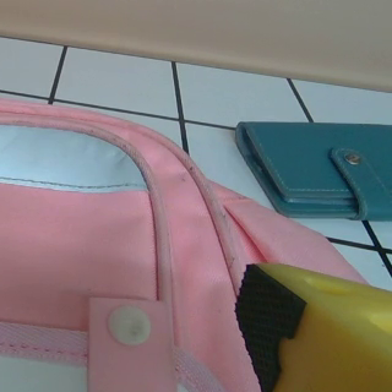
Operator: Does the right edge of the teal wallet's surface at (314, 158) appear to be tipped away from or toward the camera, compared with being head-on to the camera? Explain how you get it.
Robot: Normal (right, down, forward): (0.26, -0.70, -0.67)
Result: away
